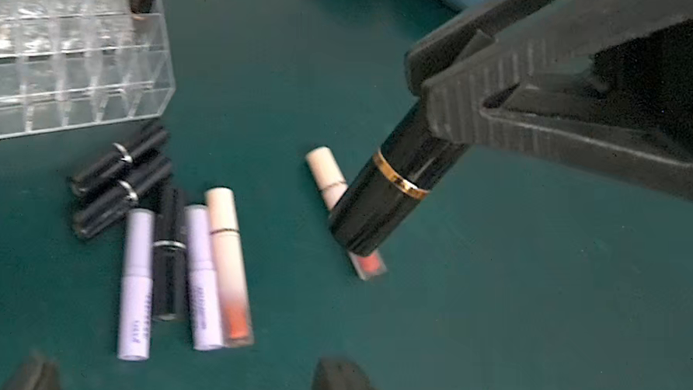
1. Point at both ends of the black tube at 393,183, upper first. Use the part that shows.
444,117 and 342,246
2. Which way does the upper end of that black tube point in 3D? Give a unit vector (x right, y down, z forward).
x=0.51, y=-0.66, z=-0.55
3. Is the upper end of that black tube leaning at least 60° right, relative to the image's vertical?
no
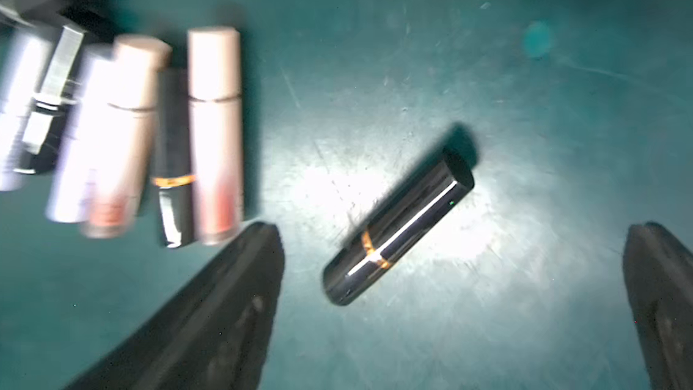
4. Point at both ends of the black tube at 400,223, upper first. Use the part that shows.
463,159 and 328,297
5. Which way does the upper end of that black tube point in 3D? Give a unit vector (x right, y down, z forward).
x=0.61, y=-0.58, z=-0.54
